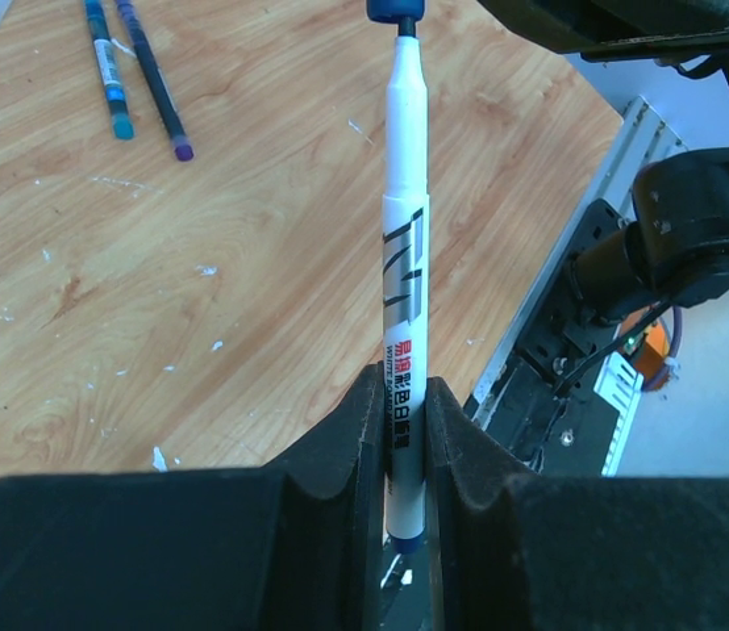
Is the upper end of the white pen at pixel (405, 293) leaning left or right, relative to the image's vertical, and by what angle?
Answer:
0°
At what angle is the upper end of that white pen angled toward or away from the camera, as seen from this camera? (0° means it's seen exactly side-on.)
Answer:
Toward the camera by 22°
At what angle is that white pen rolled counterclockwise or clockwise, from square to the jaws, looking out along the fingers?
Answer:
Counterclockwise by 1°
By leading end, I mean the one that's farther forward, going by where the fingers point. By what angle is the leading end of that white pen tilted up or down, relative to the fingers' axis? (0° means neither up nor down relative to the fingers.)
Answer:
Up by 60°
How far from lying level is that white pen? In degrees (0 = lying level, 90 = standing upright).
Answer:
37°
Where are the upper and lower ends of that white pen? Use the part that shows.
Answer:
(405, 21) and (405, 552)
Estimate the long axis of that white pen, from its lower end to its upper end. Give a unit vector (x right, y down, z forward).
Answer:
[-0.03, -0.94, -0.34]
